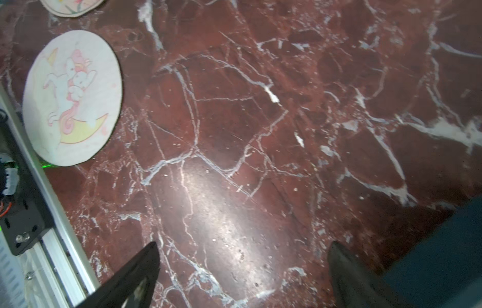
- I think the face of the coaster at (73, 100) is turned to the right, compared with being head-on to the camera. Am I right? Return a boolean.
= False
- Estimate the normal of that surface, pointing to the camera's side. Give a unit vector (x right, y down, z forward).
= (-0.21, -0.05, -0.98)
